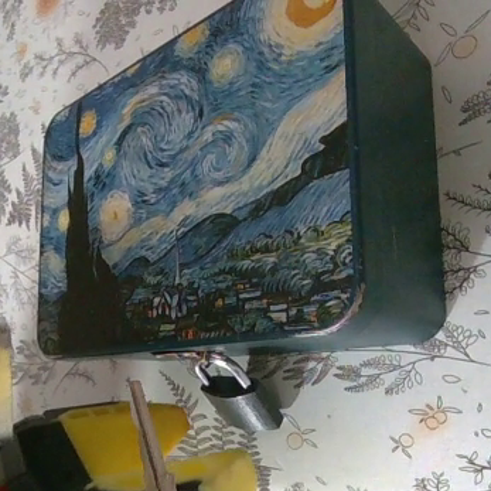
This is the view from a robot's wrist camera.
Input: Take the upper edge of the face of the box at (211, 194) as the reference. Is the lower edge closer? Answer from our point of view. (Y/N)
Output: Y
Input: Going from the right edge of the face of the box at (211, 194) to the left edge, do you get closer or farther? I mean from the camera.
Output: Farther.
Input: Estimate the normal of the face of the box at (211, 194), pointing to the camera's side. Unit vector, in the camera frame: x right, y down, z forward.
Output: [-0.61, -0.20, -0.77]
